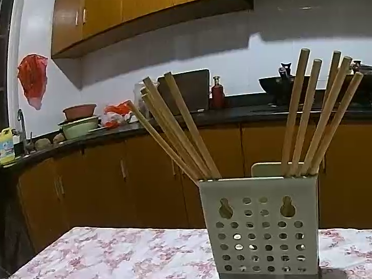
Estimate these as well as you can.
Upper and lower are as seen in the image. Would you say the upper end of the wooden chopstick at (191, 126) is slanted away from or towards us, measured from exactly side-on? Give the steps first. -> Ends: upper (166, 72); lower (218, 179)
Axis, lower to upper (right, down, forward): [-0.46, -0.84, -0.28]
Result: towards
